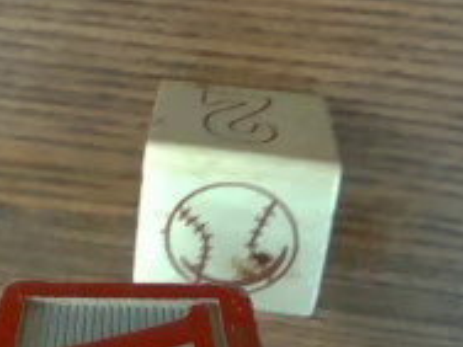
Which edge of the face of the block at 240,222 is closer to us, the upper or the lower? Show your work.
Normal (right, down, forward): [0.01, 0.34, -0.94]
Result: Upper
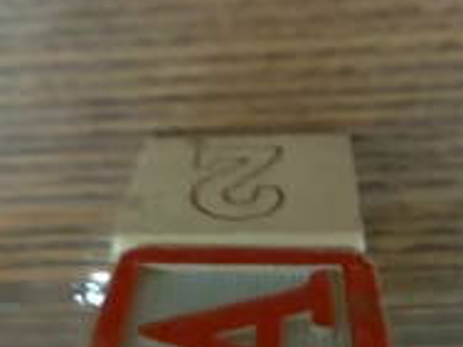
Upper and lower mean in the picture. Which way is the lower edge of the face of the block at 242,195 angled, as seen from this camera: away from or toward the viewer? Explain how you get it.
Normal (right, down, forward): [-0.04, -0.87, -0.49]
Result: Toward
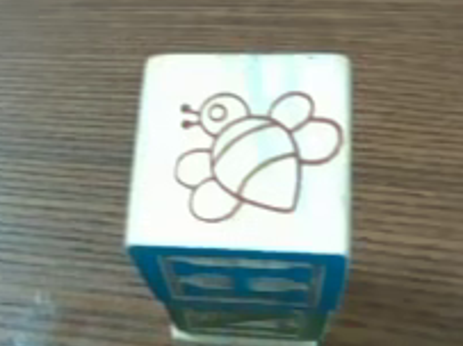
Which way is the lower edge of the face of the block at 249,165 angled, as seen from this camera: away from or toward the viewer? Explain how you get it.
Normal (right, down, forward): [-0.06, -0.39, -0.92]
Result: Toward
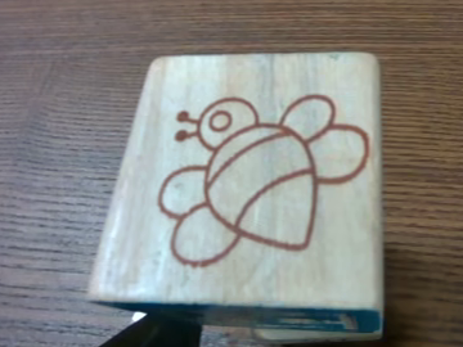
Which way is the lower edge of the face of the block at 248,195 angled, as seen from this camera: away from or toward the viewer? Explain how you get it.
Normal (right, down, forward): [-0.32, -0.36, -0.88]
Result: Toward
